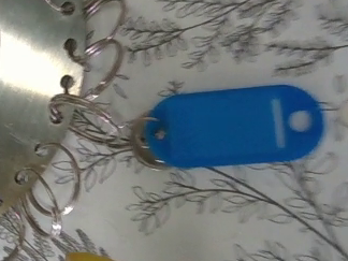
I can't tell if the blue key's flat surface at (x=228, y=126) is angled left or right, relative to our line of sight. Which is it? right
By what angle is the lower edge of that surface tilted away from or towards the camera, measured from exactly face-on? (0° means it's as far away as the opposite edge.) 4° towards
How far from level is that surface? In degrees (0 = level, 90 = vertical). 8°
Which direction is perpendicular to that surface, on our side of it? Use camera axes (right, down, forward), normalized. x=0.17, y=-0.05, z=-0.98
